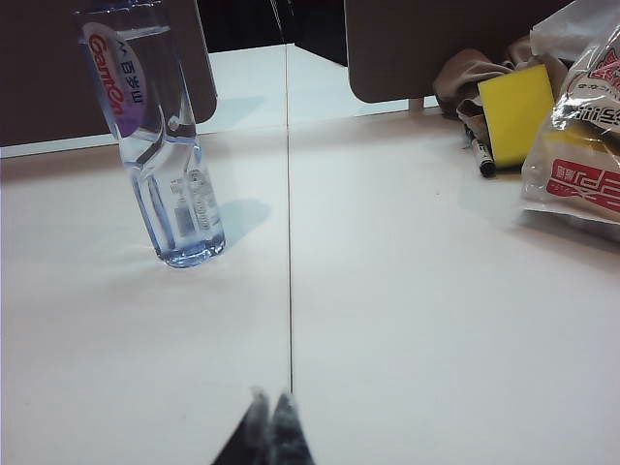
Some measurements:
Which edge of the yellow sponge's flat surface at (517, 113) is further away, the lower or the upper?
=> Upper.
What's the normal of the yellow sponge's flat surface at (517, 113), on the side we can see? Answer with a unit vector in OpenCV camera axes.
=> x=-0.46, y=-0.23, z=-0.86
